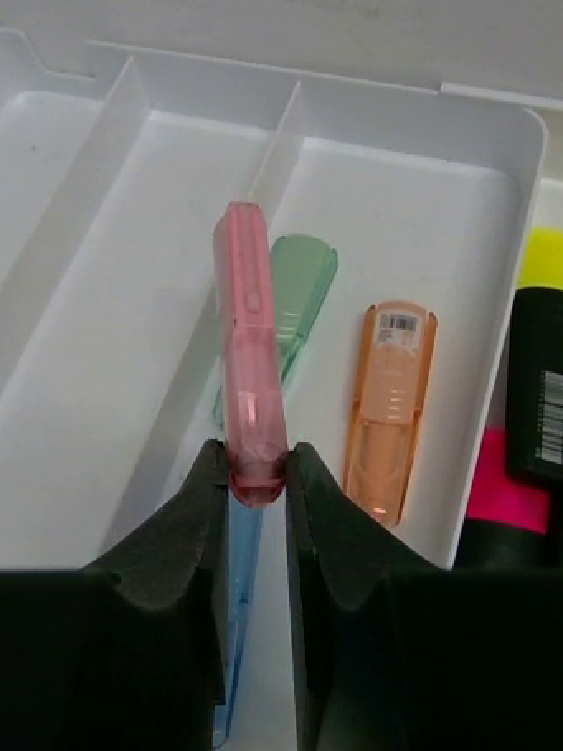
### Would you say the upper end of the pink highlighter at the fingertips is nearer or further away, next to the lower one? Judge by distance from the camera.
further away

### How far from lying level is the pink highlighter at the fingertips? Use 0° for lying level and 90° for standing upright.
2°

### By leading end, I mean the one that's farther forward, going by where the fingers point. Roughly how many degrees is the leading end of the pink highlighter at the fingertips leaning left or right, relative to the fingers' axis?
left by 6°

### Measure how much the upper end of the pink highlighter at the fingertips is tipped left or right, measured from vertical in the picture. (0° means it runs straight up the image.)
left by 6°

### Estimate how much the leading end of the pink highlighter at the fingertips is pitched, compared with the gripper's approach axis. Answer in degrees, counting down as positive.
-13

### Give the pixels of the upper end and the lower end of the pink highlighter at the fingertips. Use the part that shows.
[234, 203] and [264, 506]

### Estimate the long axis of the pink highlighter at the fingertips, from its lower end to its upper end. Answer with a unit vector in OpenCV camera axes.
(-0.11, -0.89, 0.45)

